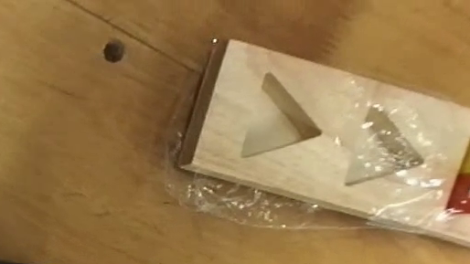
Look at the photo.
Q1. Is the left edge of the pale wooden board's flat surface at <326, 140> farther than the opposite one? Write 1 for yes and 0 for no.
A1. 0

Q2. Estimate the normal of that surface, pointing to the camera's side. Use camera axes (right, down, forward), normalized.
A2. x=0.48, y=-0.09, z=-0.87

